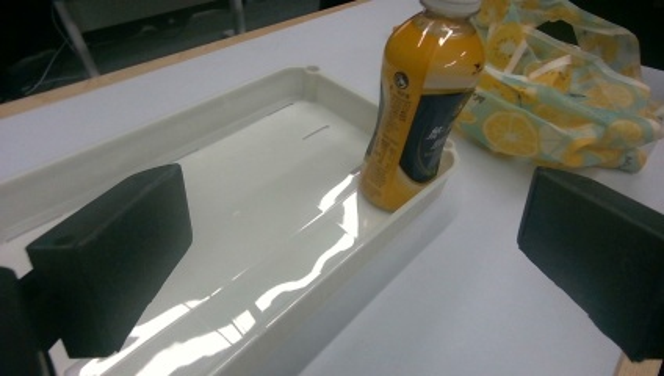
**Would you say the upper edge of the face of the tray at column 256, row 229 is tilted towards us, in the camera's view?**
no

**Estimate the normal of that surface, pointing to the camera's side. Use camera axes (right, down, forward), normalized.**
x=0.07, y=-0.68, z=-0.73

